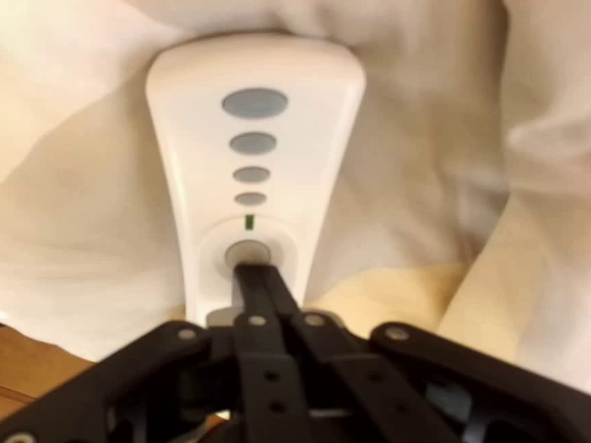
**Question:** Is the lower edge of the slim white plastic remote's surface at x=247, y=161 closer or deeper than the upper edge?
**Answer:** deeper

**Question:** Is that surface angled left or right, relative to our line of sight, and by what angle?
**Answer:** 7 degrees right

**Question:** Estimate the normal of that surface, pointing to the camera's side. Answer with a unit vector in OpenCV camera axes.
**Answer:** [0.15, 0.70, -0.69]

